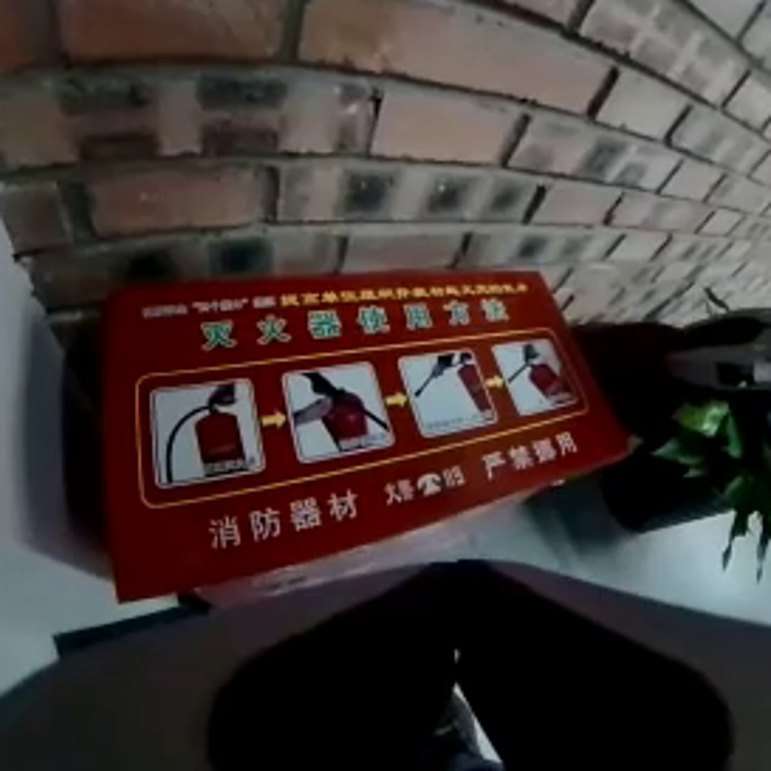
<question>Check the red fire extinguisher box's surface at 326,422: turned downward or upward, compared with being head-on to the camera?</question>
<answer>Up</answer>
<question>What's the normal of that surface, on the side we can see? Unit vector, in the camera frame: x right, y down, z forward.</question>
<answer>[0.24, -0.44, -0.87]</answer>
